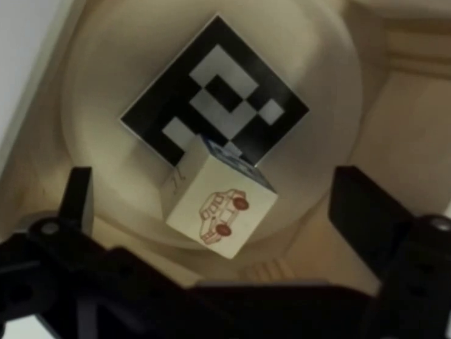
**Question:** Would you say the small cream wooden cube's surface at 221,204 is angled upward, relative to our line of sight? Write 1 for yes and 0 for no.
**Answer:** 0

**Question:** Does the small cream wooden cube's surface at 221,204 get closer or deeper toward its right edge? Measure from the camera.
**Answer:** deeper

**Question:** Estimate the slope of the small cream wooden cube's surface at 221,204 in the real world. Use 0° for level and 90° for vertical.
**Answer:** 4°

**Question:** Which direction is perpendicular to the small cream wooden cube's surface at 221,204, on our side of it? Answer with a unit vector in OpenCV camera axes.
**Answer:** (0.19, 0.35, -0.92)

